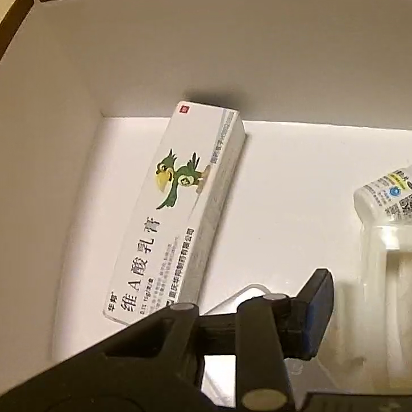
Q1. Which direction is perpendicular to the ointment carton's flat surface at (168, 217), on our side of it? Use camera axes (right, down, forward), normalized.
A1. x=-0.22, y=-0.36, z=-0.91

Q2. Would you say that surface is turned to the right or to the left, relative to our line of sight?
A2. To the left.

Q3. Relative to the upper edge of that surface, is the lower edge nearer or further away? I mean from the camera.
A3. Nearer.

